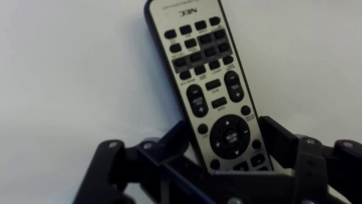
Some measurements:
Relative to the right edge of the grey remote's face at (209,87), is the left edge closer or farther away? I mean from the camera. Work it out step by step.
Normal (right, down, forward): x=0.19, y=0.02, z=-0.98
Result: Closer
